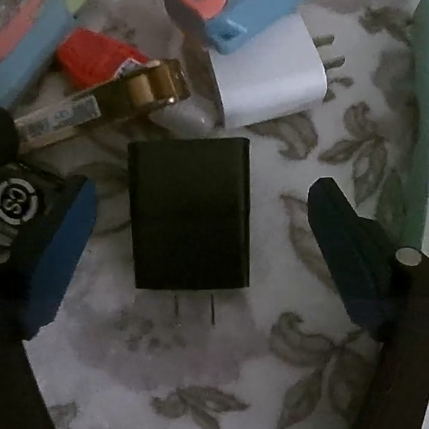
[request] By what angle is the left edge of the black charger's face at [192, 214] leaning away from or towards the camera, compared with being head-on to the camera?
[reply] 3 deg away.
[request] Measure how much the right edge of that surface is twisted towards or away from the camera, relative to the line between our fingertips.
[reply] 3 deg towards.
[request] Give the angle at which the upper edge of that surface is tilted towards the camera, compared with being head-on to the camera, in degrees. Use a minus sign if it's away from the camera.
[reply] 0
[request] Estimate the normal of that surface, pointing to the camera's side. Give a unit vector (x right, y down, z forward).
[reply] [0.00, 0.00, -1.00]
